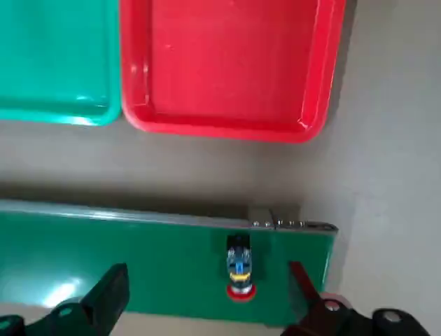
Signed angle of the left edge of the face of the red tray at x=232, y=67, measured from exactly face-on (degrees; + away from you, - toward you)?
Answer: 2
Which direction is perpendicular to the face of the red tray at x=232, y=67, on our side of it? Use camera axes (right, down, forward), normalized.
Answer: x=-0.07, y=0.27, z=-0.96
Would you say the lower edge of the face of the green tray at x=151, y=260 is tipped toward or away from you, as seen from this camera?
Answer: Away.
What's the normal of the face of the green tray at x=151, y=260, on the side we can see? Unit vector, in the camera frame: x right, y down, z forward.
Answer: x=-0.05, y=0.26, z=-0.96
